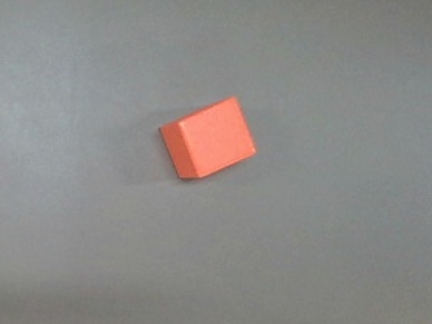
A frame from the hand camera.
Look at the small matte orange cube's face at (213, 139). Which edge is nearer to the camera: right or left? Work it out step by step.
Normal (right, down, forward): (0.34, -0.02, -0.94)
Result: left

